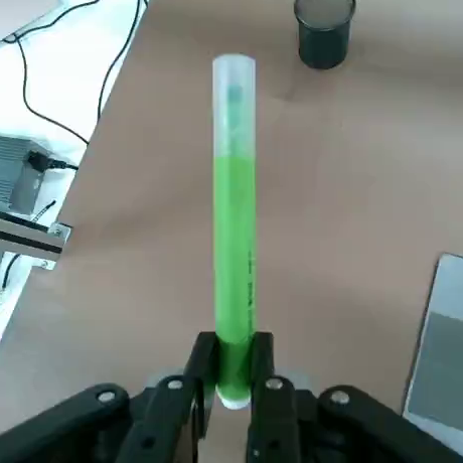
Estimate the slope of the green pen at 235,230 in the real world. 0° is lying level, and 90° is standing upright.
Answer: 15 degrees
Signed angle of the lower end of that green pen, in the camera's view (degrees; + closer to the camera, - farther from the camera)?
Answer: -4
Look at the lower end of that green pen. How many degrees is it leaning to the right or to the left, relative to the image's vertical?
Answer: 0 degrees
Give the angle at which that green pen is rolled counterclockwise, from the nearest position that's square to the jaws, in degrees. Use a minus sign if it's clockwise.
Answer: -1
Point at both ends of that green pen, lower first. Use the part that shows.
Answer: 235,408 and 236,54
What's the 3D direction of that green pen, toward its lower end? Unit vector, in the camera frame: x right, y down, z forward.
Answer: (0.00, 1.00, 0.06)
